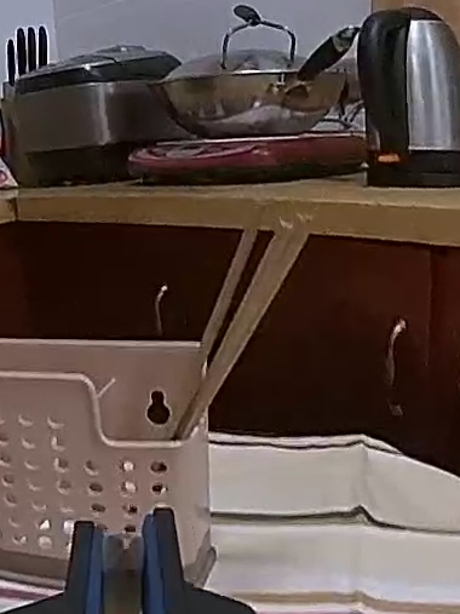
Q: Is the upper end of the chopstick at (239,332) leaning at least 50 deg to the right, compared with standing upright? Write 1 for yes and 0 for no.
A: 0
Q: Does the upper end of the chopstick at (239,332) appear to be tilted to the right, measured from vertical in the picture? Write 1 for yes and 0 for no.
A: 1
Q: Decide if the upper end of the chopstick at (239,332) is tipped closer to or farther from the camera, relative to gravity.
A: closer
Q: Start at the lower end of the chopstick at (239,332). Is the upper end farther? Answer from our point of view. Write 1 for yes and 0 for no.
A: 0
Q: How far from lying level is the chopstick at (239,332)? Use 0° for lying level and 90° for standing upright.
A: 60 deg
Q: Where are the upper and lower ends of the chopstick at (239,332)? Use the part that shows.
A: (298,222) and (178,442)
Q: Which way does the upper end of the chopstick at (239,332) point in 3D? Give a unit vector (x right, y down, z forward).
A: (0.43, -0.81, -0.40)
